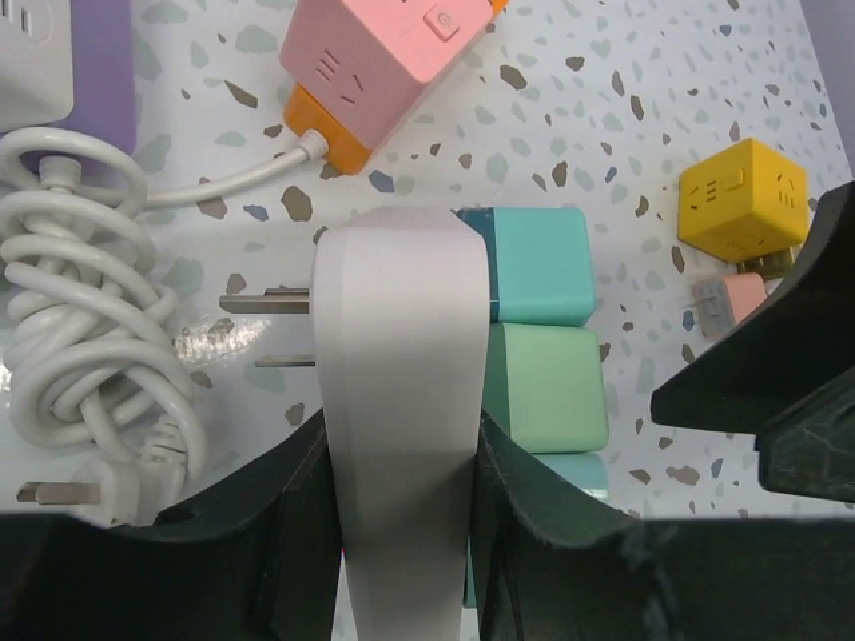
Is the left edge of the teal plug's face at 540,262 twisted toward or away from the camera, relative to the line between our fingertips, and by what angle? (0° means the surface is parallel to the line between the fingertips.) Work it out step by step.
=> Normal (right, down, forward): [0.01, -0.32, -0.95]
Line between the fingertips: [1.00, 0.00, 0.00]
Result: Toward by 1°.
